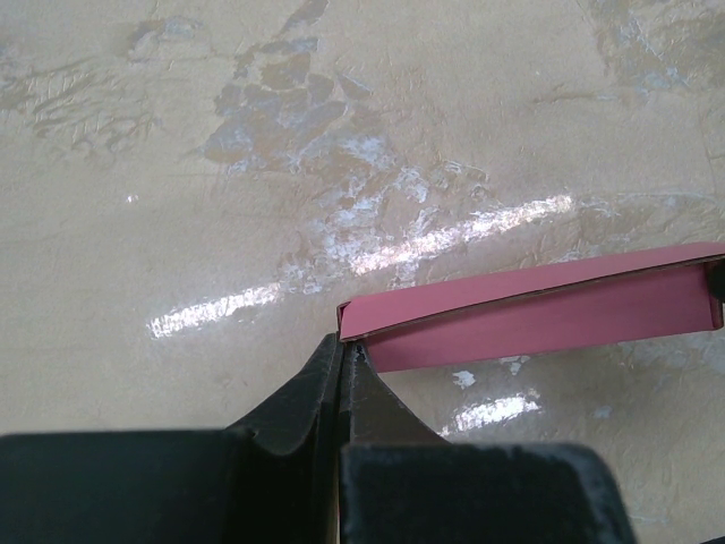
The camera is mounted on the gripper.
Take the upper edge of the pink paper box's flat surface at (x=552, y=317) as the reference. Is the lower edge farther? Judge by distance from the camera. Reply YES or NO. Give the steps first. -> Normal (right, down, forward): x=0.01, y=0.17, z=-0.99
Result: YES
